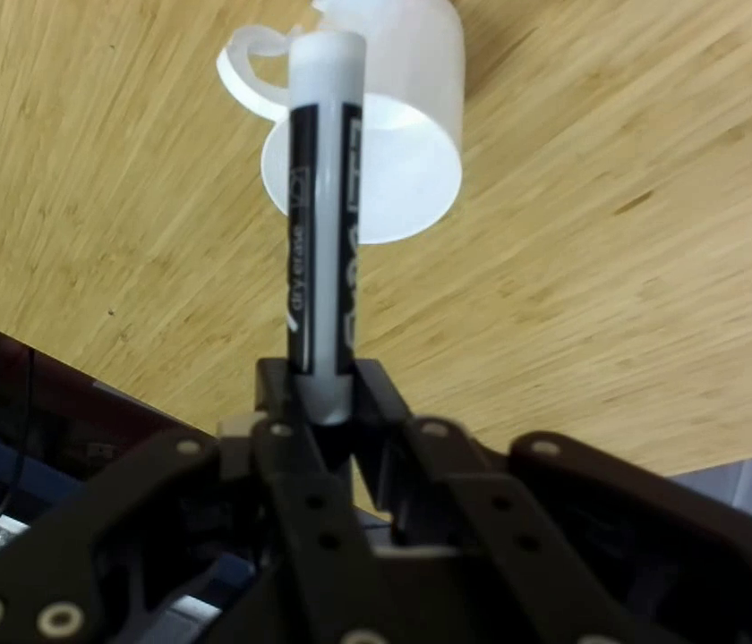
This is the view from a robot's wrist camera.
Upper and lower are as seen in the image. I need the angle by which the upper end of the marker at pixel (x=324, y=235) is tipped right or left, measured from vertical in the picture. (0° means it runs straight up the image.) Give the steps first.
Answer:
Ends: upper (x=330, y=30); lower (x=319, y=425)
Result: 2 degrees right
